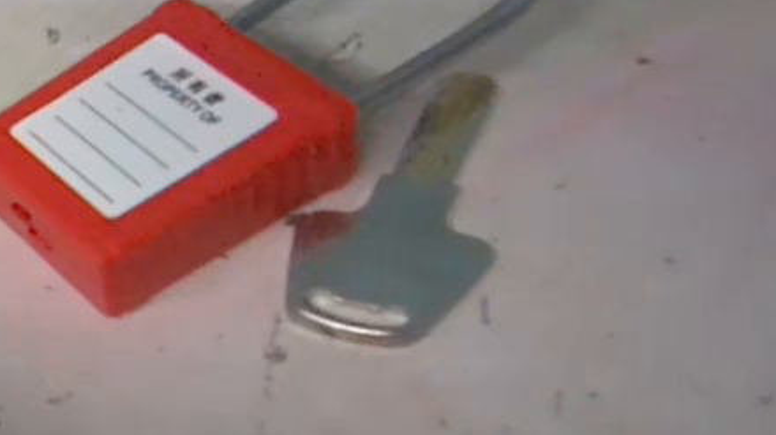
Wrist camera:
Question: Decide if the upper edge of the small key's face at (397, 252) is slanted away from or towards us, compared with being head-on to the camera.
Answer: Away

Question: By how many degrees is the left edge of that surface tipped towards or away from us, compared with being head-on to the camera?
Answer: 2° towards

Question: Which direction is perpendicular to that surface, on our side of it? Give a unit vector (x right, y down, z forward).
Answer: x=0.02, y=-0.56, z=-0.83

